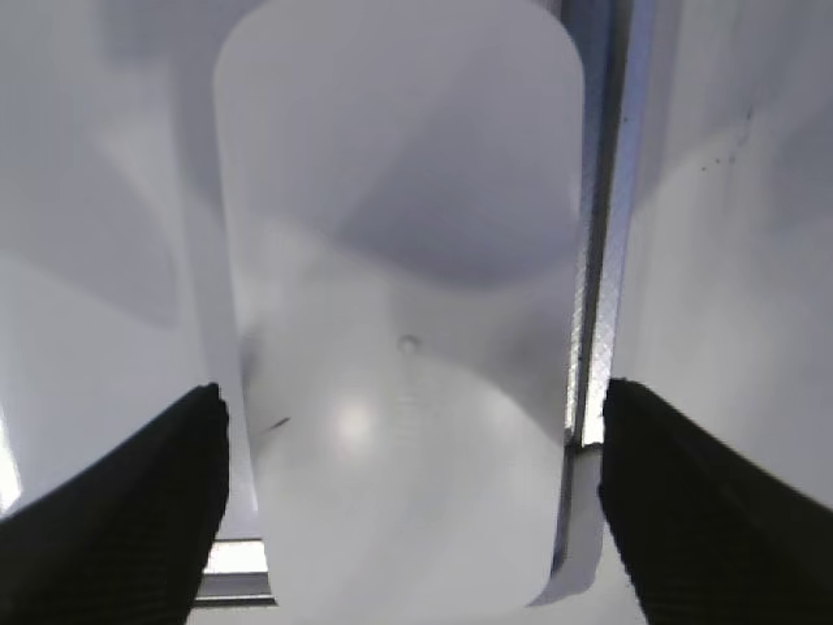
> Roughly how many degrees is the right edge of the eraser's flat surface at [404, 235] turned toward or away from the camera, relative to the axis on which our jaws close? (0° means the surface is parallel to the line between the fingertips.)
2 deg away
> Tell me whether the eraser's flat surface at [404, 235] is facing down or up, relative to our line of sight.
down
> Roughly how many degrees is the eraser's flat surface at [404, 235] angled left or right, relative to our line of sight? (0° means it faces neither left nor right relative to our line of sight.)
2 deg right
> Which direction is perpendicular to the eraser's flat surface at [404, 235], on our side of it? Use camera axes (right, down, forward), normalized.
x=0.05, y=0.29, z=-0.96
